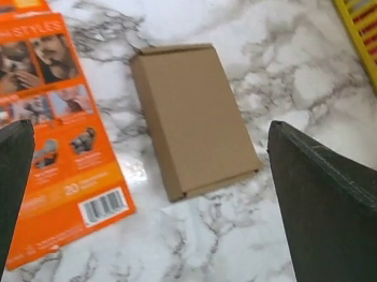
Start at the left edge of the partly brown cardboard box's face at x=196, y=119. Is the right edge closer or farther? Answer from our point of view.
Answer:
Farther.
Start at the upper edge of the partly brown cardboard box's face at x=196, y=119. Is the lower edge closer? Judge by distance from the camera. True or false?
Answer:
True.
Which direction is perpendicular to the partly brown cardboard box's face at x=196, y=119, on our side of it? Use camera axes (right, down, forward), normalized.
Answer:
(0.43, -0.26, -0.86)
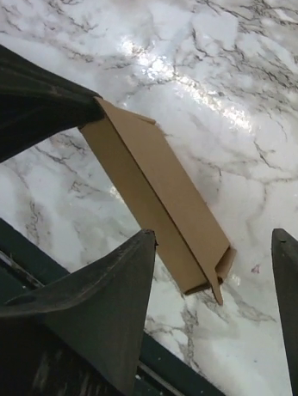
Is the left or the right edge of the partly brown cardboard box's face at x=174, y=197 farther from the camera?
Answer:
Right.
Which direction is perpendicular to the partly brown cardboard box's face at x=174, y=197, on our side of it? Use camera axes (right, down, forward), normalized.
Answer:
(0.79, -0.50, -0.36)
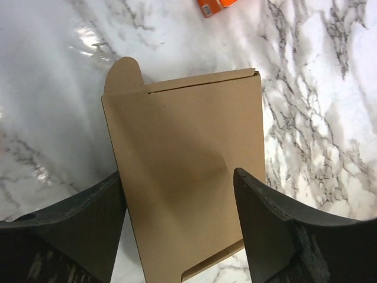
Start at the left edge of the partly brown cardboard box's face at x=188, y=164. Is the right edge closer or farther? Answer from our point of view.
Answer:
Farther.
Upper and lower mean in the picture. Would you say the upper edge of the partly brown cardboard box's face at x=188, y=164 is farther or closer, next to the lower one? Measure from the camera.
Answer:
Closer.
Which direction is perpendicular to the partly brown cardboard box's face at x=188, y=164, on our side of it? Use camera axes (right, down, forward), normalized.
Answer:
(0.46, 0.19, -0.87)
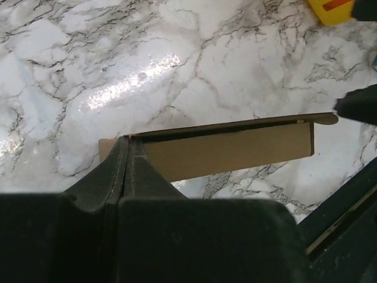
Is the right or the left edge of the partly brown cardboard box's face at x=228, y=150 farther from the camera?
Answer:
Right.
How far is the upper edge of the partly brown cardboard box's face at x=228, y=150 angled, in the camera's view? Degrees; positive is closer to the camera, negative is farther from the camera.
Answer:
7
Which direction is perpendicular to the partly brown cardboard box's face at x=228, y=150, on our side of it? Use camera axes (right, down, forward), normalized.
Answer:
(0.44, 0.09, -0.89)
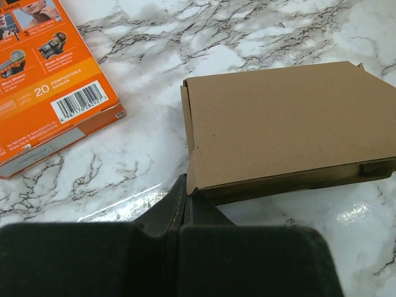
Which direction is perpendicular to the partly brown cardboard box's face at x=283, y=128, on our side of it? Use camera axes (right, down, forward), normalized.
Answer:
(-0.08, -0.76, -0.65)
